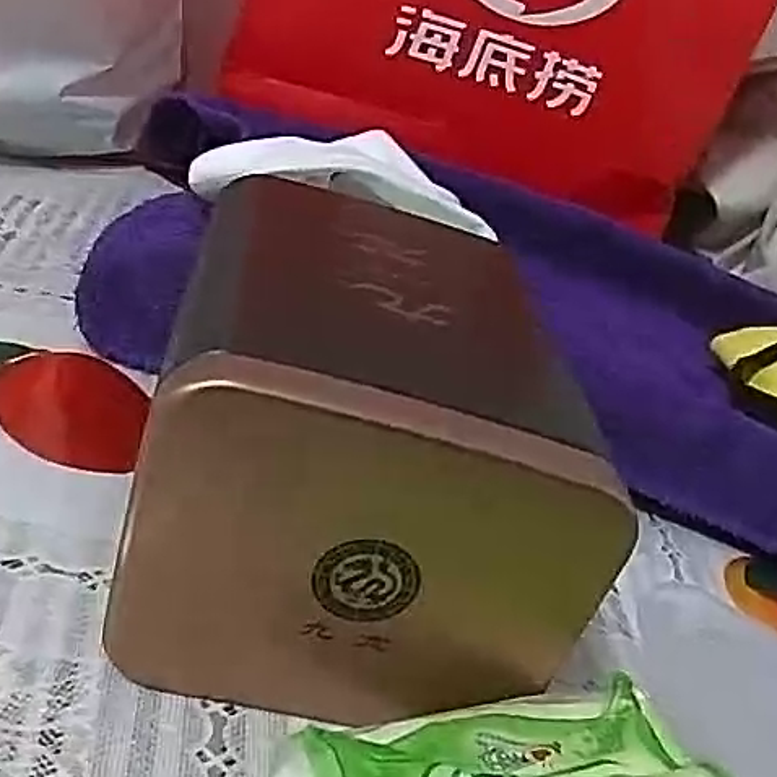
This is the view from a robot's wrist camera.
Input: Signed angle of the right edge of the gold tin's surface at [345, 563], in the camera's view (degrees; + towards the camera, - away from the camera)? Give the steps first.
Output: Normal (right, down, forward): x=0.08, y=0.42, z=-0.90
Result: -4
